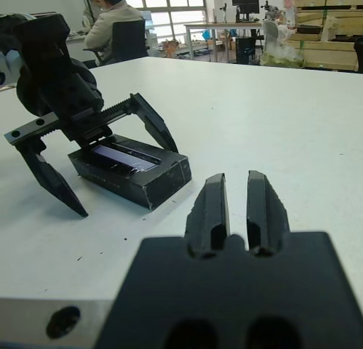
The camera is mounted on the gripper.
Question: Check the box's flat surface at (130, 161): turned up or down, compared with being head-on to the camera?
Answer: up

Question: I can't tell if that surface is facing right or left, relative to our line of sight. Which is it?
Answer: left

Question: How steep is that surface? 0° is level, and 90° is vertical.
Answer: 3 degrees

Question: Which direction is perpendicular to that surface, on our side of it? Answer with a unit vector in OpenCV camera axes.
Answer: (-0.23, -0.78, -0.58)

